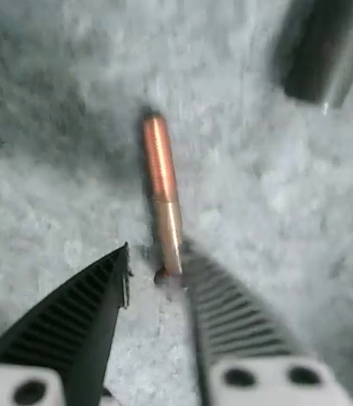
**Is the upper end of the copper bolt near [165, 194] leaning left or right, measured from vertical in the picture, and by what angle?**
7 degrees left

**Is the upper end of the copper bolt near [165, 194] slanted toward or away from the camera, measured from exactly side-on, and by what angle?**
22 degrees toward

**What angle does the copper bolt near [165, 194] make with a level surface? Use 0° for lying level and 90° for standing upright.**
2 degrees

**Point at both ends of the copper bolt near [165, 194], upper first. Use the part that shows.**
[155, 113] and [174, 275]

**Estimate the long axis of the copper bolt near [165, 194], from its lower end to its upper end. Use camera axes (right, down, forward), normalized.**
(-0.10, -0.92, -0.37)

